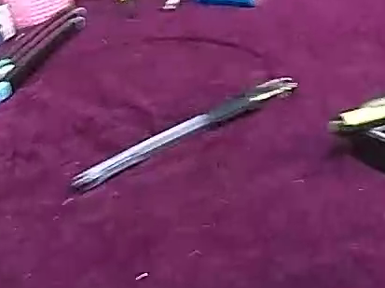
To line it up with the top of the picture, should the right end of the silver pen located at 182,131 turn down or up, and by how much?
turn it down by 25°
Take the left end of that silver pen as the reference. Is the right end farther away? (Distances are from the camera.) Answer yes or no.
yes
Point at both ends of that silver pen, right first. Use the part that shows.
296,81 and 72,188
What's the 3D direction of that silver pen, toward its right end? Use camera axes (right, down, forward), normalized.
(0.83, -0.38, 0.40)
